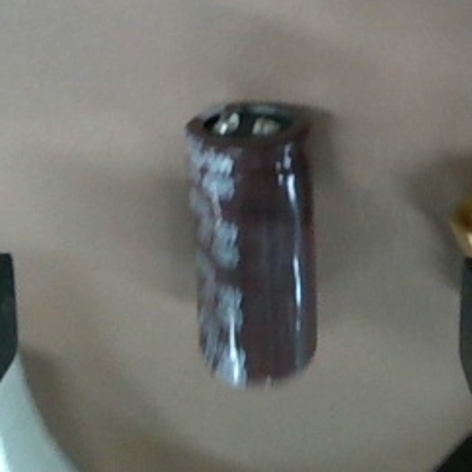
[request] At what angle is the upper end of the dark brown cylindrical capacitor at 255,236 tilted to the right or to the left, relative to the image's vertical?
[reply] 1° to the left.
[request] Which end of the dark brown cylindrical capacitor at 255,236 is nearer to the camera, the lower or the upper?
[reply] The upper end.
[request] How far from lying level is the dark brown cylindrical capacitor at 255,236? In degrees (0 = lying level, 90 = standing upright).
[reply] 1°.
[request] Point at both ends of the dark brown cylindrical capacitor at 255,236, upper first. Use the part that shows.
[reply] 253,102 and 258,384
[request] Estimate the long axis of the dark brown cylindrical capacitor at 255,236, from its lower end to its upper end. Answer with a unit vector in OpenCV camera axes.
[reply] (-0.03, -0.88, -0.48)
